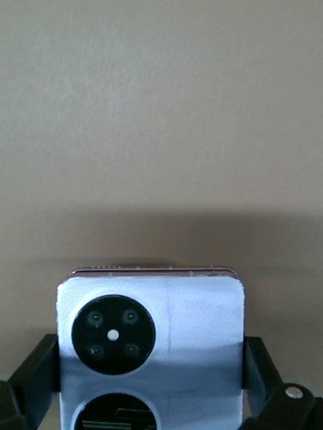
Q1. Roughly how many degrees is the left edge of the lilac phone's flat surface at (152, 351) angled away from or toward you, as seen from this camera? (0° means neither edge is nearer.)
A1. 0 deg

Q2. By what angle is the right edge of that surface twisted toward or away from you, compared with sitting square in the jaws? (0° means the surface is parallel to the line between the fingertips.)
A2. 4 deg away from me

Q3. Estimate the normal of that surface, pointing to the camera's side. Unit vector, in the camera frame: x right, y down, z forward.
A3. (0.02, 0.05, -1.00)

